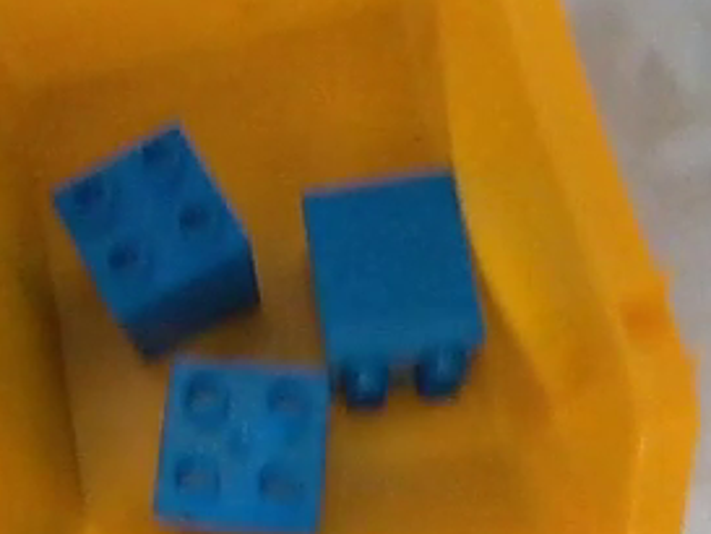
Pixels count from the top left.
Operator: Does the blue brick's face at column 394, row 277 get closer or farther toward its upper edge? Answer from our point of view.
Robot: farther
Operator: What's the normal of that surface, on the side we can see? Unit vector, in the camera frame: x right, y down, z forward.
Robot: x=0.01, y=-0.34, z=-0.94
